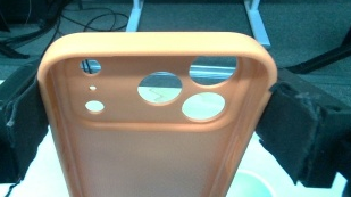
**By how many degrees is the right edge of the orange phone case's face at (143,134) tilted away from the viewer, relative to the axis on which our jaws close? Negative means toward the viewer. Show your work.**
Normal (right, down, forward): [0.14, 0.59, -0.79]
Line between the fingertips: [0.98, -0.01, 0.21]
Result: -2

